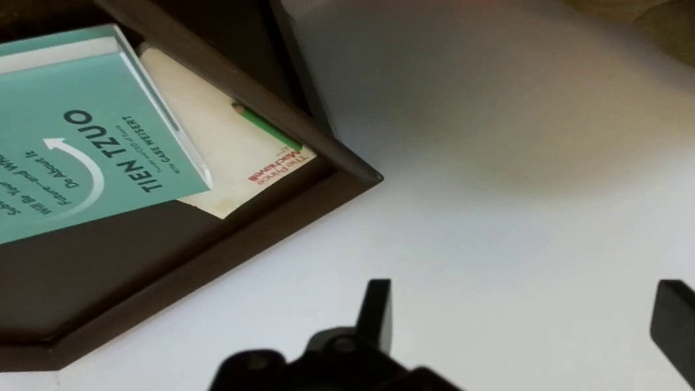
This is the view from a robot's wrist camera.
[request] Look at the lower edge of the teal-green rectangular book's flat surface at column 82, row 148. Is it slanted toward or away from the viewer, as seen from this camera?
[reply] Away from the viewer.
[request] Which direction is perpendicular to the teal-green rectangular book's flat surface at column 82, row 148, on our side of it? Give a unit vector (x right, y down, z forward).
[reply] x=0.30, y=0.82, z=-0.49
